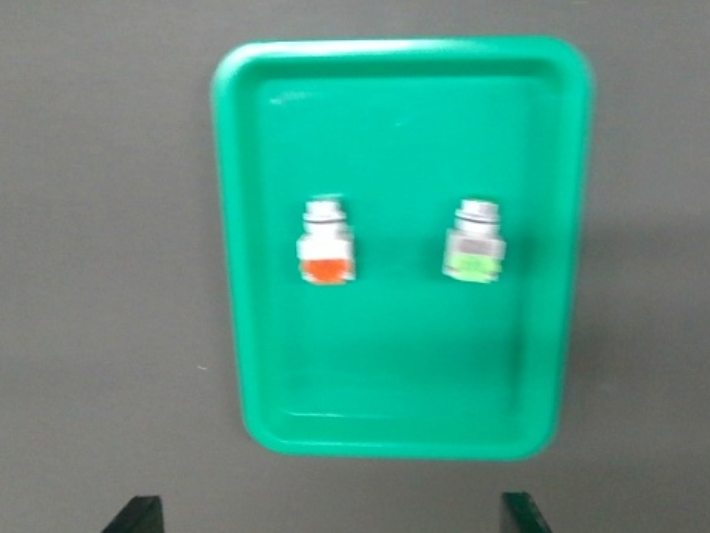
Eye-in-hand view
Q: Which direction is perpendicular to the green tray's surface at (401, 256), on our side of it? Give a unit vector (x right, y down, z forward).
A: x=-0.09, y=0.26, z=-0.96
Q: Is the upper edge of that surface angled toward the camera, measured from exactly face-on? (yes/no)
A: yes
